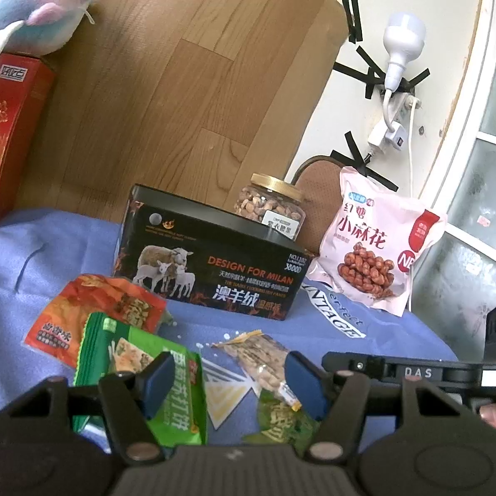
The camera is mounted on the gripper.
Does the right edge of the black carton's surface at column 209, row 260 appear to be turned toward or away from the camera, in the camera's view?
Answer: Away
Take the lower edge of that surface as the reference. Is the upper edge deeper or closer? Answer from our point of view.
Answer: Closer
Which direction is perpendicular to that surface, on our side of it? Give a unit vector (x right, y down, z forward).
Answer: x=0.35, y=0.32, z=-0.88
